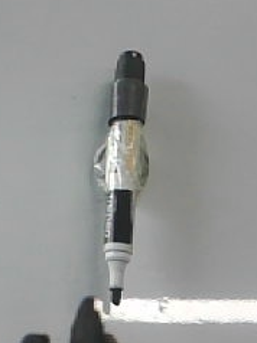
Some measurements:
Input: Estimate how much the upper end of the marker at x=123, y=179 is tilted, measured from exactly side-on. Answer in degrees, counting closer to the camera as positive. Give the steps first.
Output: Ends: upper x=133, y=51; lower x=114, y=304
Axis, lower to upper (right, down, forward): (0.06, -0.94, 0.34)
Result: -20
